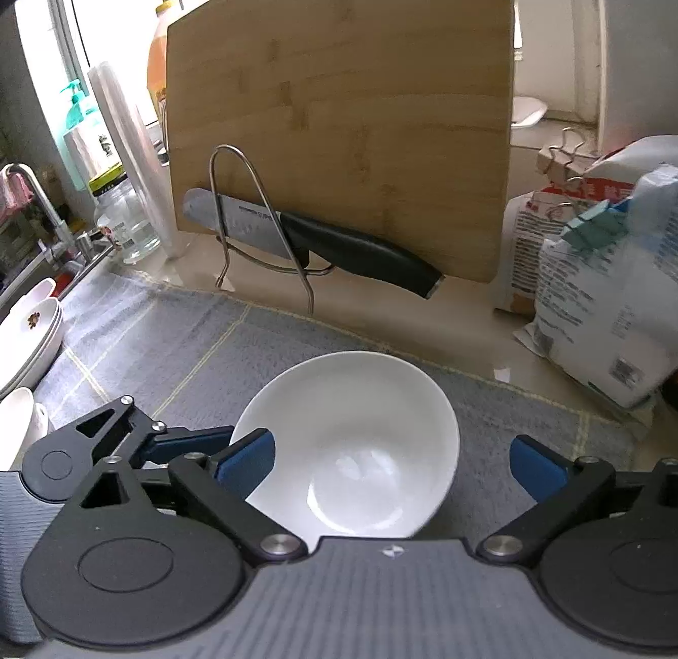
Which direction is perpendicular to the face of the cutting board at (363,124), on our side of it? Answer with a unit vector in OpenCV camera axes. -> (-0.58, 0.41, -0.70)
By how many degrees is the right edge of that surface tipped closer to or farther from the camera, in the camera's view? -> 33° closer.
